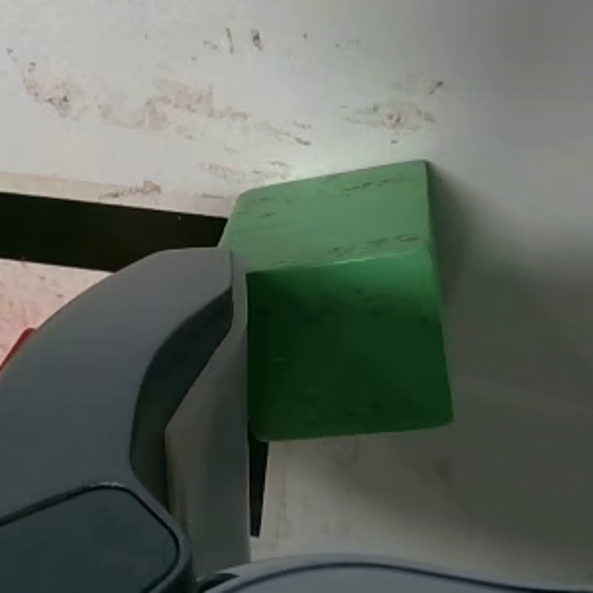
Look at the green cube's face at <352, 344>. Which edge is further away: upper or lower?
lower
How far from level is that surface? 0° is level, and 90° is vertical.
10 degrees
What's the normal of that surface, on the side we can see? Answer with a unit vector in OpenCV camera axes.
x=-0.05, y=0.39, z=-0.92
